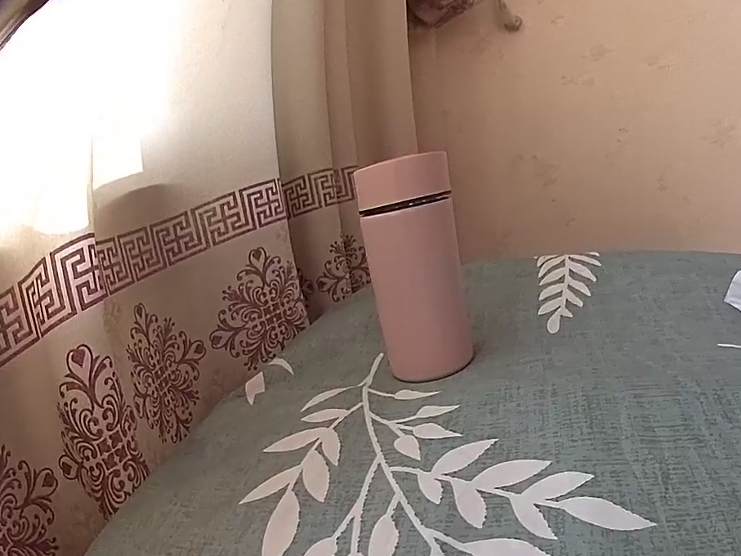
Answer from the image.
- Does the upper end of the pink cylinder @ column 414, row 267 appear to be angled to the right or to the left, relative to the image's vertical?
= to the left
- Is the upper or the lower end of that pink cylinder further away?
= the lower end
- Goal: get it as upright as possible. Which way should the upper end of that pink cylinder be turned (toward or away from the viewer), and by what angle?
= turn it toward the viewer by 1°
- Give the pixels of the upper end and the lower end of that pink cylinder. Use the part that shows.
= column 400, row 157 and column 434, row 379
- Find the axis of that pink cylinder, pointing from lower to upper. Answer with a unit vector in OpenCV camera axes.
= (-0.22, -0.96, -0.19)
